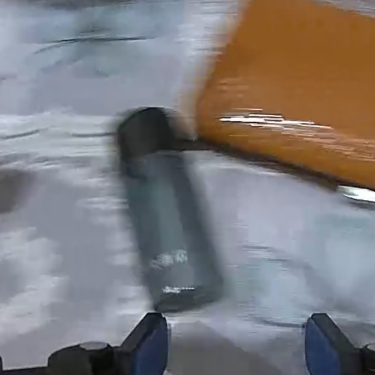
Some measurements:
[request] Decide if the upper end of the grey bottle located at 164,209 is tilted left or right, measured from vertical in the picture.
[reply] Left
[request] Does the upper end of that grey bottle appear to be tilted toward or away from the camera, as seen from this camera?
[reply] Away
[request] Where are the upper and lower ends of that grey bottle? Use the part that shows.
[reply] 140,109 and 190,309
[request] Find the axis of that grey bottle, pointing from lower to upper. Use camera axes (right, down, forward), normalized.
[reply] x=-0.24, y=-0.87, z=0.43
